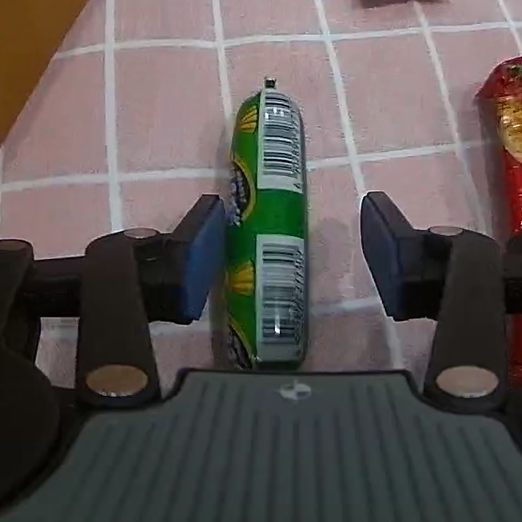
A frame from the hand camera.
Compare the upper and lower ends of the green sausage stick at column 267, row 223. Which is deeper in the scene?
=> Upper.
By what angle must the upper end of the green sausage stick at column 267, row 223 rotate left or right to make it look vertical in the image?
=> 0 degrees.
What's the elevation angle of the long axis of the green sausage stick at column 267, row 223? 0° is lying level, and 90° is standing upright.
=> 4 degrees.
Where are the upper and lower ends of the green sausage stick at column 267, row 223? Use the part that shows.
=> column 267, row 77 and column 268, row 369
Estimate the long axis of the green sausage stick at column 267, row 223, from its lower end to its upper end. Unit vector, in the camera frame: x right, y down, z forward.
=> x=0.00, y=-0.97, z=0.26
